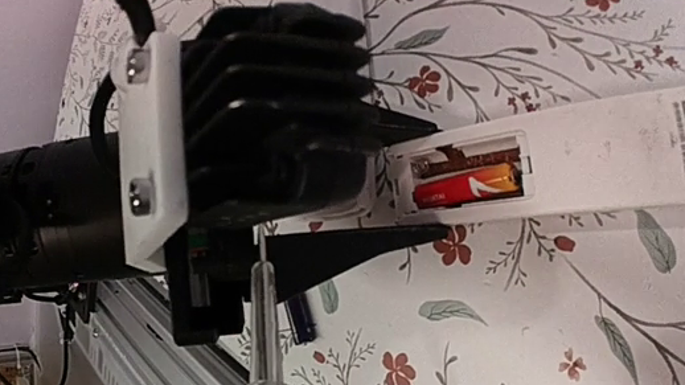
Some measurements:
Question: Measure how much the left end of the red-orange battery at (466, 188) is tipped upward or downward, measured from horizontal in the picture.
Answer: down by 12°

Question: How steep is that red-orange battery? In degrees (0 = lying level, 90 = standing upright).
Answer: 6°

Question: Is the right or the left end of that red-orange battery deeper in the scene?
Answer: left

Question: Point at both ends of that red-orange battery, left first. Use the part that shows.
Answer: (414, 200) and (519, 177)

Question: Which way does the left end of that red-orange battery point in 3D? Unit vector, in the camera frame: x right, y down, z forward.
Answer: x=-0.71, y=0.22, z=0.67

